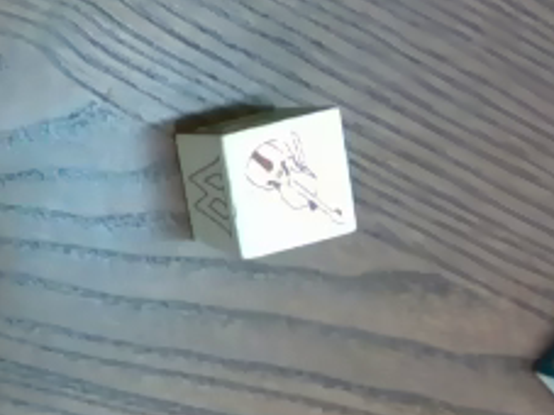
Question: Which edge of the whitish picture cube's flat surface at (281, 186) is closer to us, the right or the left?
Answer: The left edge

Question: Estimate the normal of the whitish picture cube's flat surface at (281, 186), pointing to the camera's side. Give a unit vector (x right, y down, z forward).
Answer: [0.46, 0.09, -0.88]

